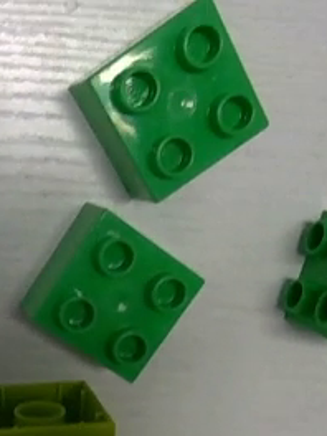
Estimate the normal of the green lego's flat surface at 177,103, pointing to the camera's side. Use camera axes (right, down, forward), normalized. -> [0.29, 0.13, -0.95]
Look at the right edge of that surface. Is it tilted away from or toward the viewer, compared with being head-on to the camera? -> Away.
